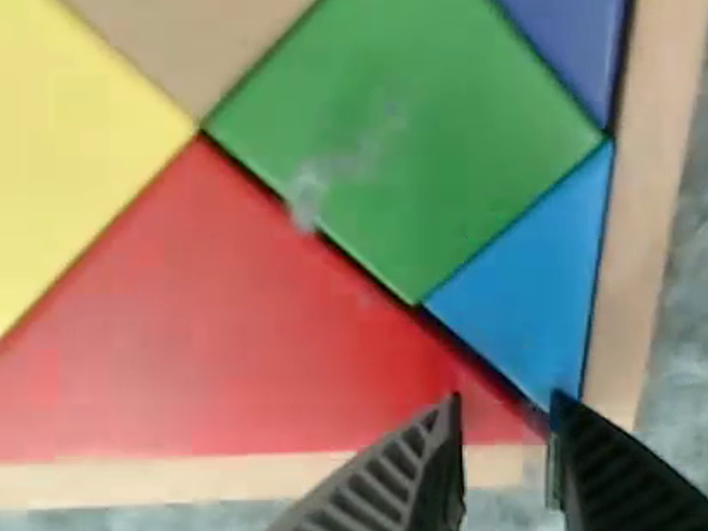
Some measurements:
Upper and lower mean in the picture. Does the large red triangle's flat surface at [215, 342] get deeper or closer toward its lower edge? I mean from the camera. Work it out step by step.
Normal (right, down, forward): (-0.01, 0.51, -0.86)
Result: deeper
